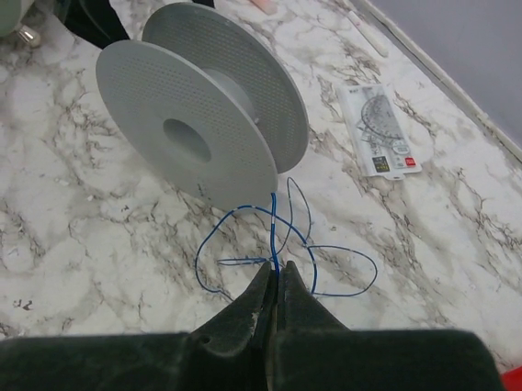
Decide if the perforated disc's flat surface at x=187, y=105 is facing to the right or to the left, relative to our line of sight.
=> Left
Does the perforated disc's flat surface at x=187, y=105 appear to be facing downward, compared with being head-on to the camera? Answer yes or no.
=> Yes
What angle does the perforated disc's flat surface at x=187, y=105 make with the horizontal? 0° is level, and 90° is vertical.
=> 89°
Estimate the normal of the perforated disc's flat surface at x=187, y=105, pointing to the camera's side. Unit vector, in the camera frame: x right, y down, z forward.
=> (-0.46, 0.73, -0.51)
